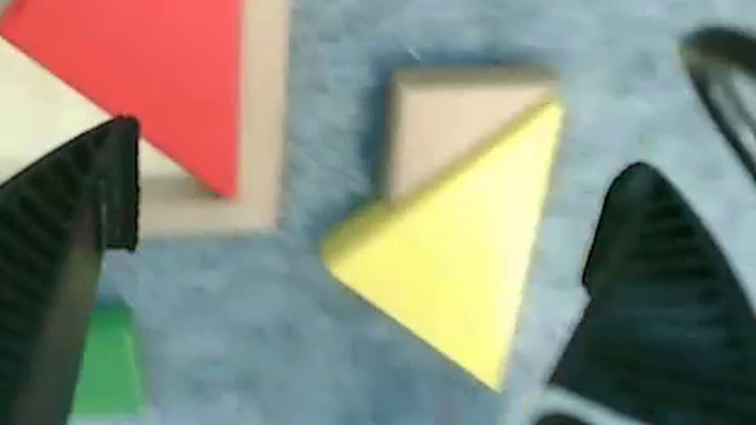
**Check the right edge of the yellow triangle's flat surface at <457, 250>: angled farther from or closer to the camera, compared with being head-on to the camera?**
farther from the camera

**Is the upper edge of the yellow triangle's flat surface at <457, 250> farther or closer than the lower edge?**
closer

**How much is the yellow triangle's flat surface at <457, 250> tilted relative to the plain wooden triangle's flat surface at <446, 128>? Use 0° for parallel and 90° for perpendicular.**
2°

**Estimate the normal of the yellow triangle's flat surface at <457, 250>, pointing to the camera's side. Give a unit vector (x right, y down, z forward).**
[0.18, 0.67, -0.72]

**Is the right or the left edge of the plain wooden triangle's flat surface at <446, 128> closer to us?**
the left edge

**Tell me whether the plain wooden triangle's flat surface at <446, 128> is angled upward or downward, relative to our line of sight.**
downward

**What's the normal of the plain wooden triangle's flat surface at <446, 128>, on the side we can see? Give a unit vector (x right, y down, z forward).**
[0.17, 0.70, -0.69]

